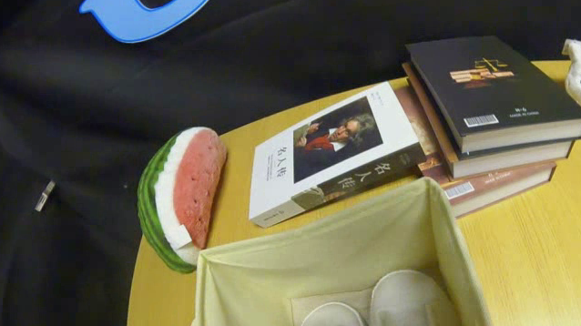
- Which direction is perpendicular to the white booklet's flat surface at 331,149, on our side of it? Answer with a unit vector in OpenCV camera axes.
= [-0.60, -0.56, -0.58]
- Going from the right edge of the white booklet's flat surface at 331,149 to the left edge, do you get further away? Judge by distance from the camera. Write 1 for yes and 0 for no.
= 1
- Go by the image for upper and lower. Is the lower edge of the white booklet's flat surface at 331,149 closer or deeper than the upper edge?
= closer
